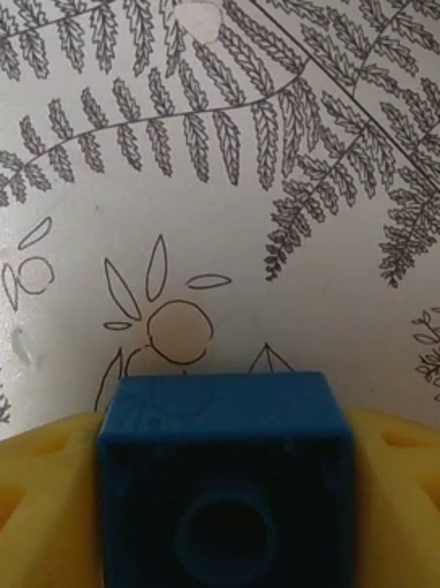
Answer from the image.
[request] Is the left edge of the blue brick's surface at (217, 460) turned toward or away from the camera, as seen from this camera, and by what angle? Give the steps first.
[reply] Normal (right, down, forward): x=0.07, y=0.21, z=-0.98
Result: 4° toward the camera.
